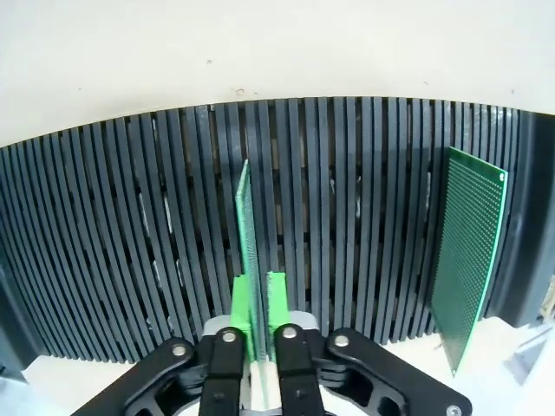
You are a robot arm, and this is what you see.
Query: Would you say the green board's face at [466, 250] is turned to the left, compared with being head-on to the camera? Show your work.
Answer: Normal (right, down, forward): (-0.98, 0.01, 0.18)
Result: Yep
